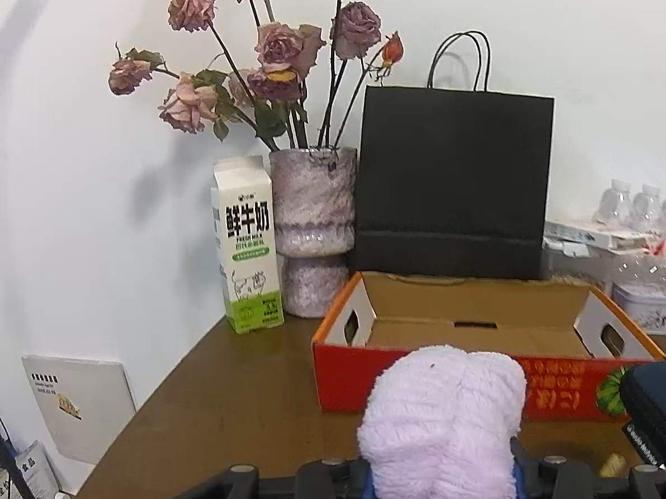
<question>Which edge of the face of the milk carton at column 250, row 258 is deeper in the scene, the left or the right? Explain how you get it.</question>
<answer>Normal (right, down, forward): [0.41, 0.17, -0.90]
Result: the right edge</answer>
